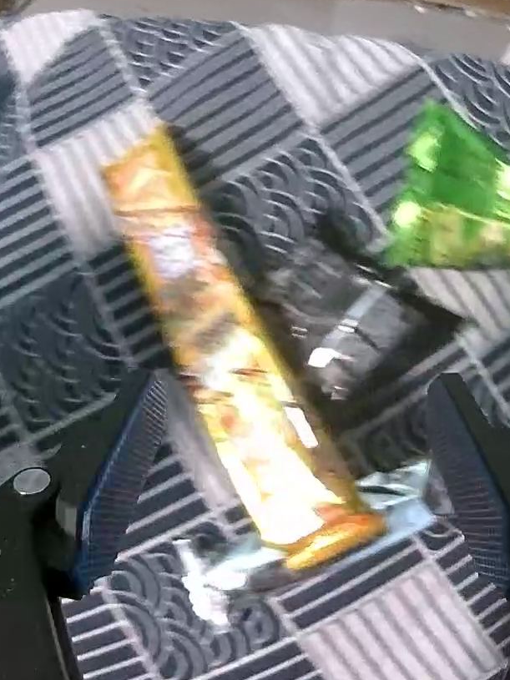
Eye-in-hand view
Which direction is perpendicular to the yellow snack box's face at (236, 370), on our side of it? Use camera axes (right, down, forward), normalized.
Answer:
x=-0.38, y=-0.12, z=-0.92
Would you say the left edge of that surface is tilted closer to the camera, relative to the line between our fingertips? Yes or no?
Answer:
No.
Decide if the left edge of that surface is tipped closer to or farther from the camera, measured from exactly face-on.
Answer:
Farther.
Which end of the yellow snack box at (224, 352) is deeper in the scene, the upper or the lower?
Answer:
Upper.
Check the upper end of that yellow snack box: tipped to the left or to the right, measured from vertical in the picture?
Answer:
Left.
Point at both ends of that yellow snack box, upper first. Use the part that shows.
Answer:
(123, 138) and (339, 557)
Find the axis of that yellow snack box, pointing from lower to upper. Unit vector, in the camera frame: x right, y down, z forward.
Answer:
x=-0.45, y=-0.84, z=0.30
